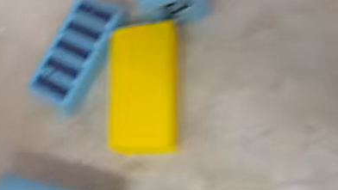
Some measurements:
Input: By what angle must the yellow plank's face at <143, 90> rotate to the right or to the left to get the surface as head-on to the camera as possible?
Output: turn it right by 15°
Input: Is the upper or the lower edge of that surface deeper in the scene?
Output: upper
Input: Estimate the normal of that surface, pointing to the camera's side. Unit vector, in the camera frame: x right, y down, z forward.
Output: x=-0.21, y=-0.34, z=-0.92
